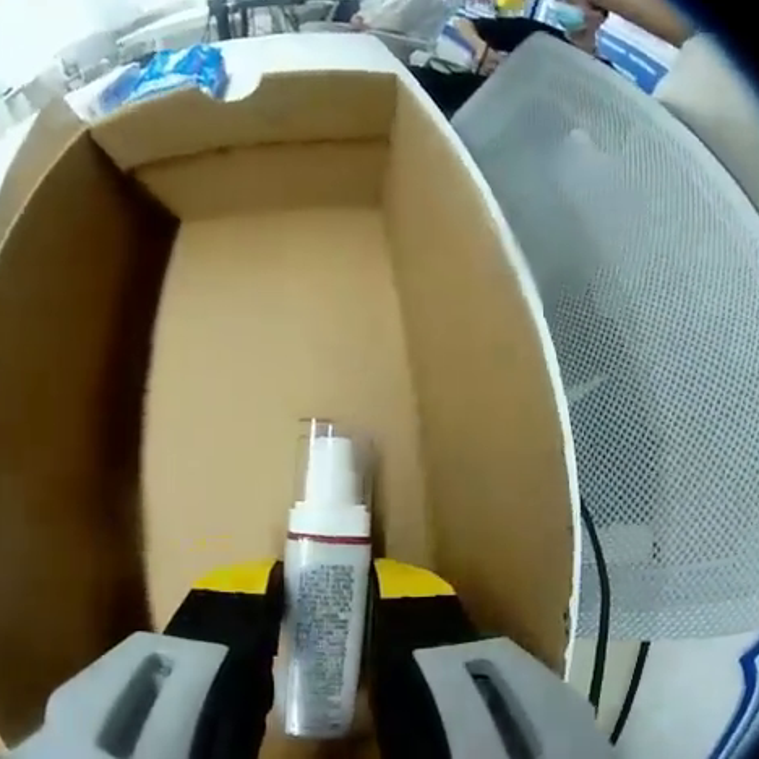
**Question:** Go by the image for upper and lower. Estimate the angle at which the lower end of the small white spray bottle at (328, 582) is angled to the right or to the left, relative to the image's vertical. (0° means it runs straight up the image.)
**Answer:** left by 4 deg

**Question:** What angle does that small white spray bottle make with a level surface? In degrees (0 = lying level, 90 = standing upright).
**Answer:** 7 deg

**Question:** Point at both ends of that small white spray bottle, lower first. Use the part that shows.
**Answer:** (317, 738) and (336, 421)

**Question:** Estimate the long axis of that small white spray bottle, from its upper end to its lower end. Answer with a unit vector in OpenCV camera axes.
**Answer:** [0.01, 0.88, -0.47]

